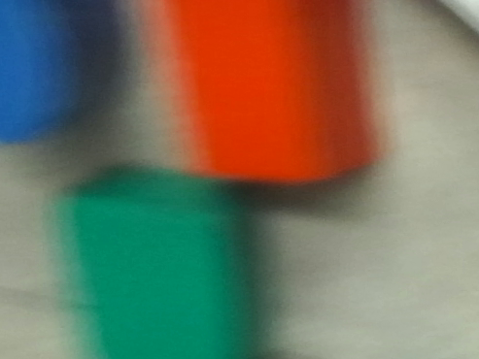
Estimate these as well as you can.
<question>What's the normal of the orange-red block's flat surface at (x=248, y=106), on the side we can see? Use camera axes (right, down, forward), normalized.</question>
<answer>x=-0.28, y=0.31, z=-0.91</answer>
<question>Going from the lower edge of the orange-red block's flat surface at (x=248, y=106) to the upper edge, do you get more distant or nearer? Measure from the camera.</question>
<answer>nearer</answer>
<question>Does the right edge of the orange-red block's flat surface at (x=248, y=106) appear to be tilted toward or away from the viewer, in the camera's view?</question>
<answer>toward</answer>
